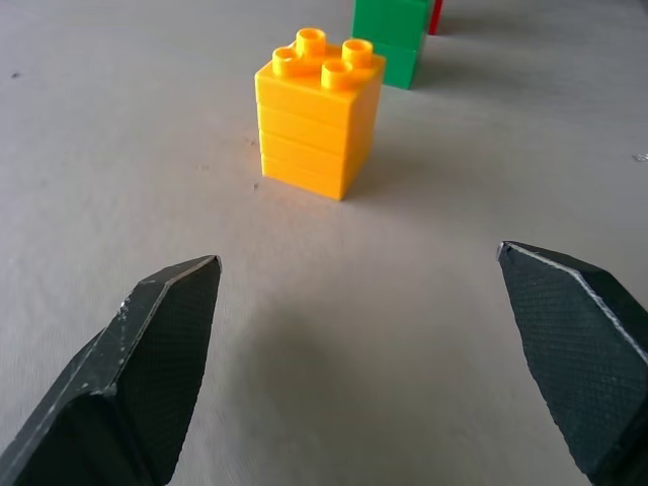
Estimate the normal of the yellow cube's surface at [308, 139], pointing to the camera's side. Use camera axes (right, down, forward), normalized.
x=-0.39, y=0.63, z=-0.67
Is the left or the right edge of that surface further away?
Left
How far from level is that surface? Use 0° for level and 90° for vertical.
85 deg
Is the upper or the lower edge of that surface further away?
Lower
